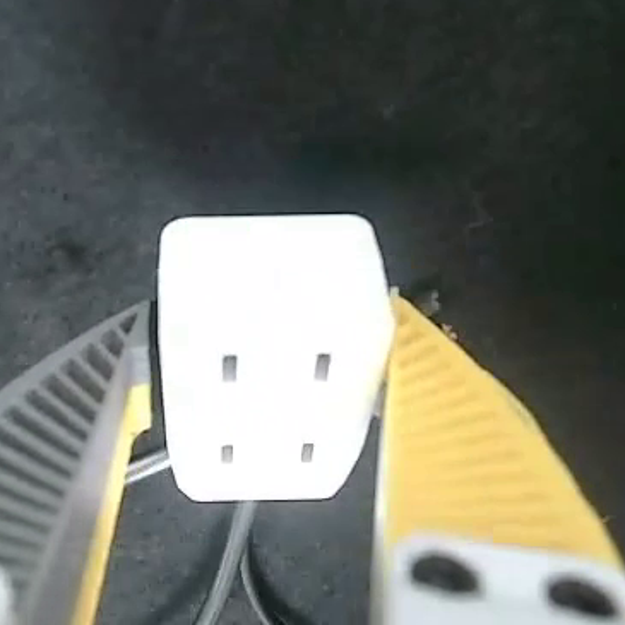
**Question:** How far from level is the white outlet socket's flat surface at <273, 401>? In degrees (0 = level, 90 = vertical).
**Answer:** 12°

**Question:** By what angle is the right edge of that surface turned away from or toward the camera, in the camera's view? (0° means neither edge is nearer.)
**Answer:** away by 5°

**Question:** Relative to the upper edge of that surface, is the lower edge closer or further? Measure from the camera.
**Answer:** further

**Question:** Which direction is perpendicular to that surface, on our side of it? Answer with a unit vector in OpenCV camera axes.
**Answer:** x=0.09, y=0.74, z=-0.67

